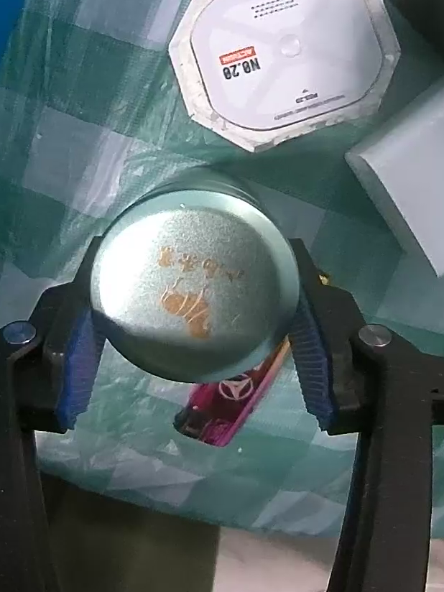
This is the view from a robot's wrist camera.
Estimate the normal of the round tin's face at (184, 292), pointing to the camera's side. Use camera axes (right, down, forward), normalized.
(0.06, 0.21, -0.98)

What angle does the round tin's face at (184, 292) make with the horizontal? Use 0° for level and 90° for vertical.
9°

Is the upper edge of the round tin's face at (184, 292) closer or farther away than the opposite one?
closer

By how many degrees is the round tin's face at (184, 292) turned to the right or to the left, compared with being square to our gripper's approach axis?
0°

